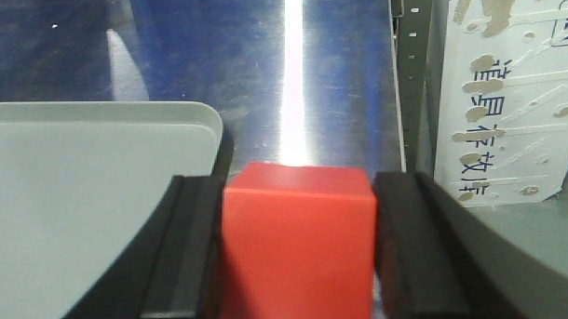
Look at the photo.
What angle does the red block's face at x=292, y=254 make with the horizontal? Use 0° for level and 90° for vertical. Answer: 52 degrees.
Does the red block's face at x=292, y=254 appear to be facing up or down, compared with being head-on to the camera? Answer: Down.
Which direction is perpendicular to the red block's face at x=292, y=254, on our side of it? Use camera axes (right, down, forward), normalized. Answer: [-0.03, 0.28, -0.96]
